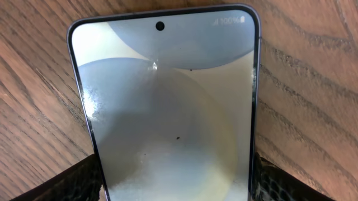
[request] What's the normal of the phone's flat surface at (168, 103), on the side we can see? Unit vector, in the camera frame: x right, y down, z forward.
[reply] (-0.04, 0.29, -0.96)
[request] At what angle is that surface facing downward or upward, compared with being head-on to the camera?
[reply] down by 18 degrees
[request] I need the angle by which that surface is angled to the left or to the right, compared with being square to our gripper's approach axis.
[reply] left by 2 degrees
